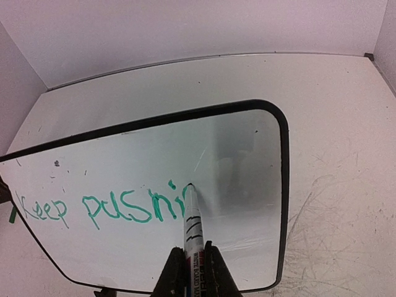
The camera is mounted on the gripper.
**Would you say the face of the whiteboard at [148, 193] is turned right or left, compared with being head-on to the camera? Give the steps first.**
Normal (right, down, forward): x=-0.07, y=0.38, z=-0.92
Result: left

